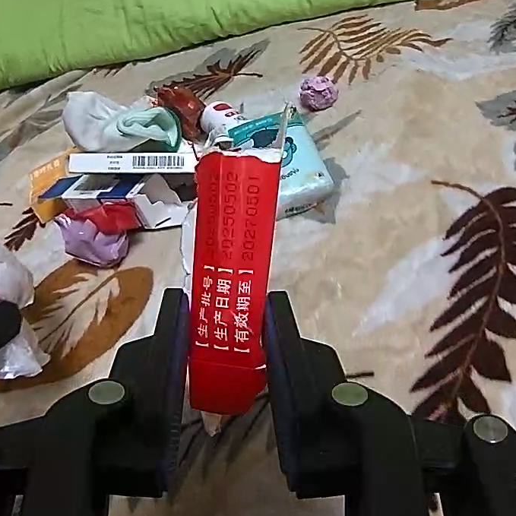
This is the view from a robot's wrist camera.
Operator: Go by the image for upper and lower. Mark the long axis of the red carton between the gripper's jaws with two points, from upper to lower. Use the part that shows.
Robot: (238, 147) and (223, 413)
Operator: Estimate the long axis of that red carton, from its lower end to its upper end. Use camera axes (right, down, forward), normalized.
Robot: (0.06, -0.97, -0.22)
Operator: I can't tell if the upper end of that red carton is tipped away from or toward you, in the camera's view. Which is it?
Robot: Toward
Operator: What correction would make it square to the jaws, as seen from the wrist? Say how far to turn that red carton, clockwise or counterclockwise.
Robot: Turn it CCW by 3°
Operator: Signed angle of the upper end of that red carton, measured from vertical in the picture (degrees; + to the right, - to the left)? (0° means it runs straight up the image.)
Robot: 3
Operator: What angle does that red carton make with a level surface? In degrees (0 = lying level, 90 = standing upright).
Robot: 48°
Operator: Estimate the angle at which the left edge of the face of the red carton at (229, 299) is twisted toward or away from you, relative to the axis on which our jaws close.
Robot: Away by 3°
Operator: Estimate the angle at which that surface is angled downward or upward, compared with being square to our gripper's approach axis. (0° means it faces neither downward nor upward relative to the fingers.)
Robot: Up by 11°
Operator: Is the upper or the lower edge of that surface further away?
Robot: Lower
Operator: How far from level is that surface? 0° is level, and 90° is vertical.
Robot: 57°
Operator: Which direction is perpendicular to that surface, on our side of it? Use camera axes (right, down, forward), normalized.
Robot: (0.02, 0.23, -0.97)
